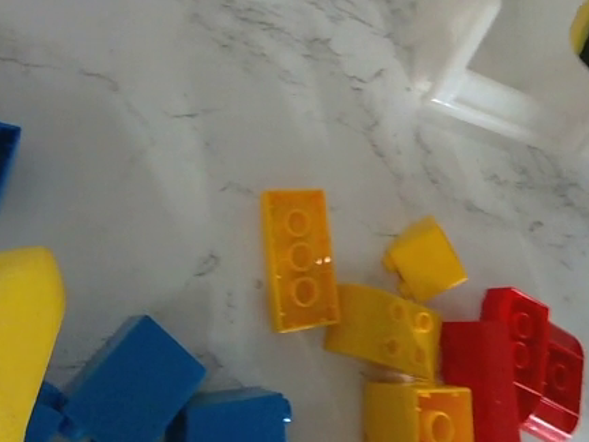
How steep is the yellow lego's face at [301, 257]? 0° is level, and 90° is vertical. 5 degrees
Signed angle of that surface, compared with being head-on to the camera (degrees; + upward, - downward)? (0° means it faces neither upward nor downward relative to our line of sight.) 4
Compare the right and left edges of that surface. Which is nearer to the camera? Left
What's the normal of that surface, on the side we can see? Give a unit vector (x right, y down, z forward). x=0.37, y=-0.13, z=-0.92
